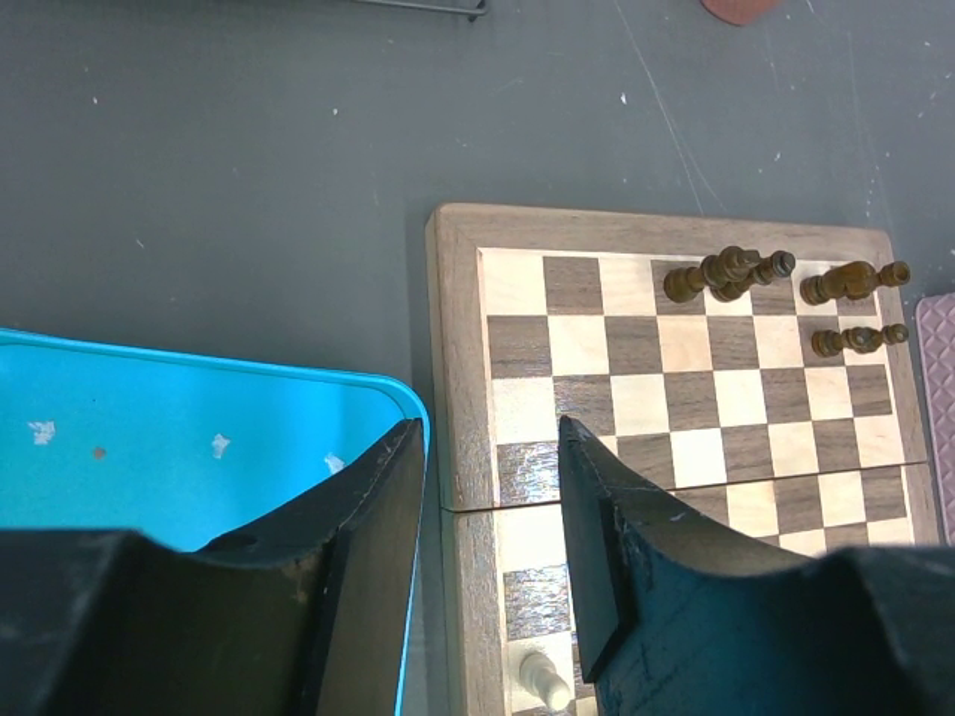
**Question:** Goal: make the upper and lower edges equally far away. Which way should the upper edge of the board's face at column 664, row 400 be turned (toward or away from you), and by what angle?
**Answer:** turn it toward me by 6°

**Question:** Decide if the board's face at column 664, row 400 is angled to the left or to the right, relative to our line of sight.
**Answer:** to the right

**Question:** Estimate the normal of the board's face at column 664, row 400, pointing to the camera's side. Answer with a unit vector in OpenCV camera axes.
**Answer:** (0.28, -0.15, -0.95)

